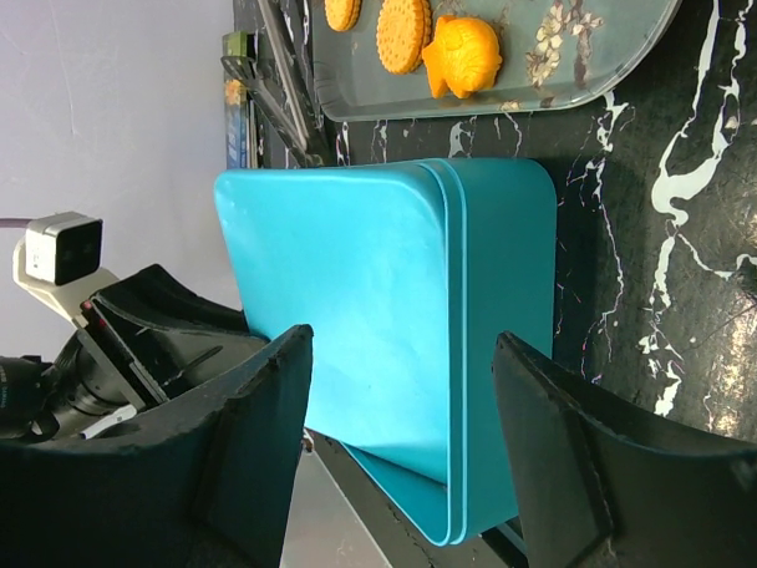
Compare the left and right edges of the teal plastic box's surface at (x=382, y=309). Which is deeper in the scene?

left

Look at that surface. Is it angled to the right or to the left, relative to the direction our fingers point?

left

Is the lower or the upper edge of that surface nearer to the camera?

upper

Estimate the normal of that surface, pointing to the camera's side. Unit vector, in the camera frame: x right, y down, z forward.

(-0.67, 0.40, -0.62)

